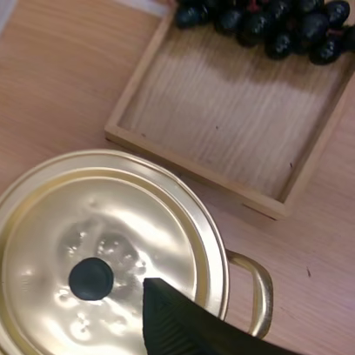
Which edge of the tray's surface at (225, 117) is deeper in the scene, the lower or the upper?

The upper edge

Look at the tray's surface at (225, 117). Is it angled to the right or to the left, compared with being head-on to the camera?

To the right

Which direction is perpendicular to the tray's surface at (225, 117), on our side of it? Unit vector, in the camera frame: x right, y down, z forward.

(0.10, -0.17, -0.98)

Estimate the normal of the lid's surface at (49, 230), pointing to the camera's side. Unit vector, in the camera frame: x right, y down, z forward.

(0.09, -0.17, -0.98)

